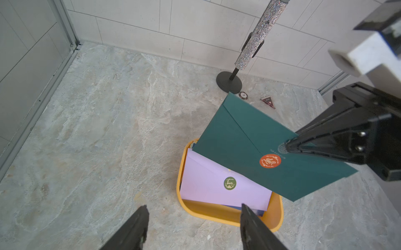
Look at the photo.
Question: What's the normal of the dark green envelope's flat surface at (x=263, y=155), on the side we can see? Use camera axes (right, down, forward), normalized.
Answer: [-0.18, 0.55, -0.82]

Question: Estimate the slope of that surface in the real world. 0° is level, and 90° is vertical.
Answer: 71°

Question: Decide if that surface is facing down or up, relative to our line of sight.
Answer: down

